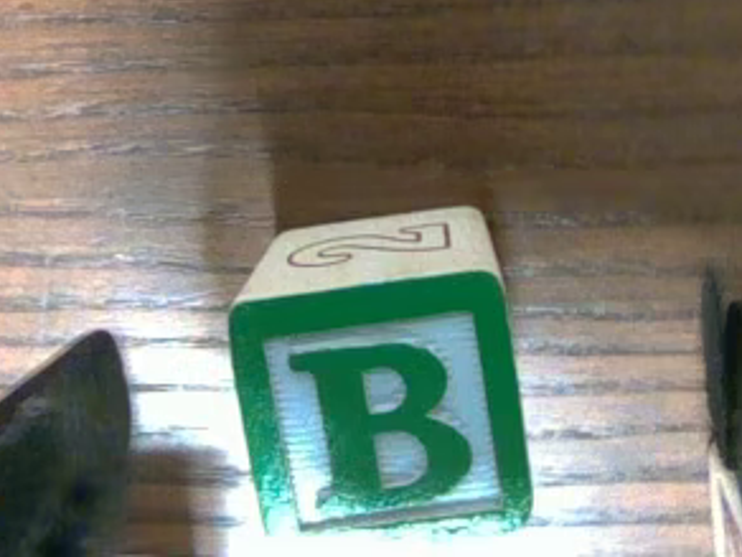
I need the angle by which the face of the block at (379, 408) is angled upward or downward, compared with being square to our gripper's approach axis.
Up by 19 deg
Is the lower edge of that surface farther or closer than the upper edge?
Farther
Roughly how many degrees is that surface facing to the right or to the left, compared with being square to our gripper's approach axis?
Left by 1 deg
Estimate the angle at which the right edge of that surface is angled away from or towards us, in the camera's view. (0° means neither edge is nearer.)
Towards by 3 deg
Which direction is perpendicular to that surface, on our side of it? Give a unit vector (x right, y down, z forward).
x=-0.06, y=0.31, z=-0.95
